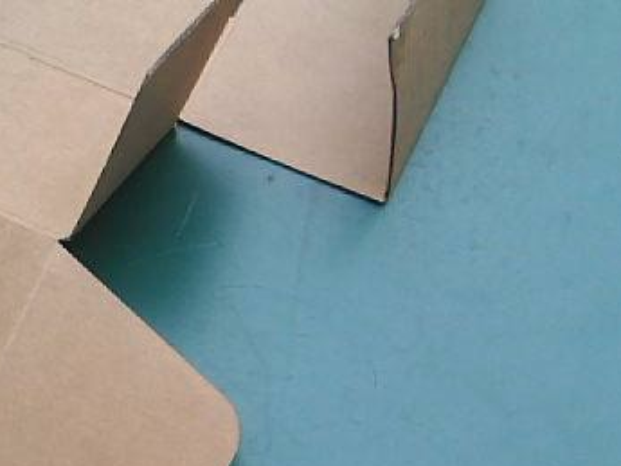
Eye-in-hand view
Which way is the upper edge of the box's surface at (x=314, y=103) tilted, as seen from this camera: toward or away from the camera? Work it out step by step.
Normal (right, down, forward): (0.08, -0.47, -0.88)
Result: away from the camera
